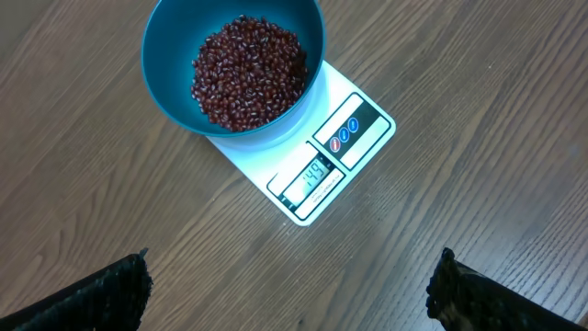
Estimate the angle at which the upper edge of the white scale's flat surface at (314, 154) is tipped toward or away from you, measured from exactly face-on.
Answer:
Away by 6 degrees
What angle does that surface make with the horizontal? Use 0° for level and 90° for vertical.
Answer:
6 degrees
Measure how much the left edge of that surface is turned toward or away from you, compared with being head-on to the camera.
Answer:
0 degrees
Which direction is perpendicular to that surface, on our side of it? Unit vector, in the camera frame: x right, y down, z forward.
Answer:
[-0.07, -0.07, -0.99]
